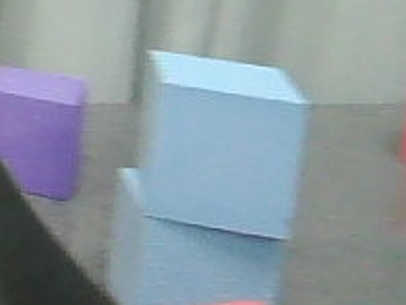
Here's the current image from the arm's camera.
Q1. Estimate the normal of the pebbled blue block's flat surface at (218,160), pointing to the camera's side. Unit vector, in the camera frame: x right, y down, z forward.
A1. x=0.11, y=0.32, z=-0.94

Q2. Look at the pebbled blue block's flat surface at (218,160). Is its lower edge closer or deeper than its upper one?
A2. deeper

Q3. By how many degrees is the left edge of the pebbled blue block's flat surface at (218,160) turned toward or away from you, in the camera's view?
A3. toward by 7°

